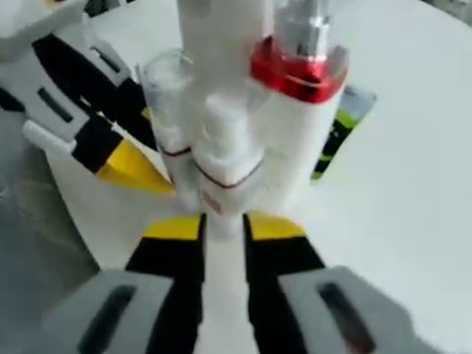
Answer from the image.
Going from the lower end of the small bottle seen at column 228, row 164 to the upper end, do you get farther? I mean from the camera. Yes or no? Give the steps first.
Ends: upper column 227, row 91; lower column 229, row 236
Axis, lower to upper (right, down, forward): x=0.01, y=-0.64, z=-0.77
Result: no
